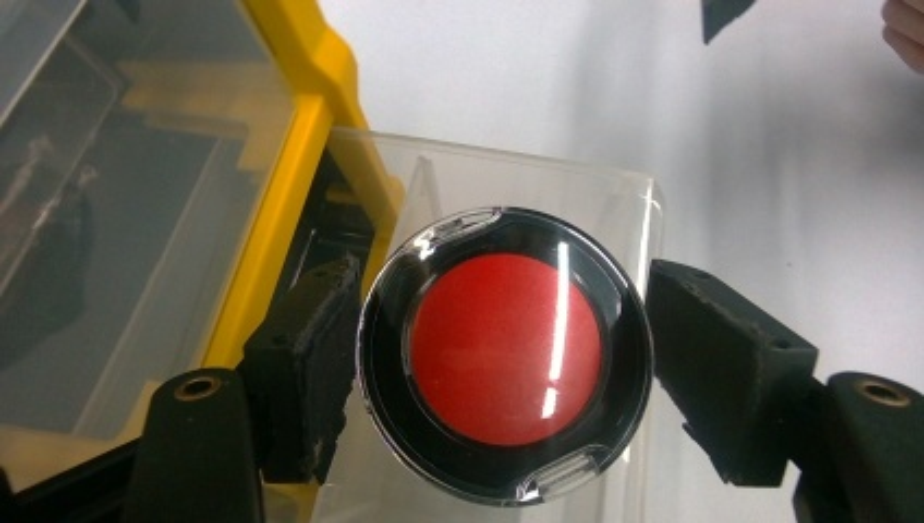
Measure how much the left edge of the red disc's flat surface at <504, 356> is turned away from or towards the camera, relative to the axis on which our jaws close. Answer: away by 2 degrees
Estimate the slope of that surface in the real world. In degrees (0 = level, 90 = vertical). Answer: 5 degrees
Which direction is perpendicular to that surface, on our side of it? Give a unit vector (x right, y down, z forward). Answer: [-0.03, -0.31, -0.95]
